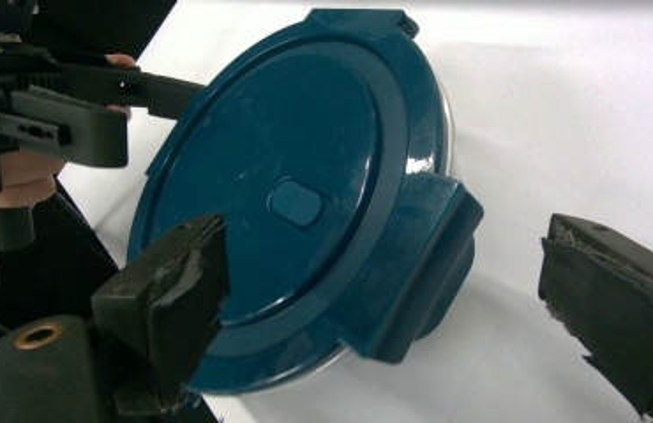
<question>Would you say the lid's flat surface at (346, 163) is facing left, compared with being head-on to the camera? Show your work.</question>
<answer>Normal (right, down, forward): x=-0.56, y=-0.35, z=-0.75
Result: yep</answer>
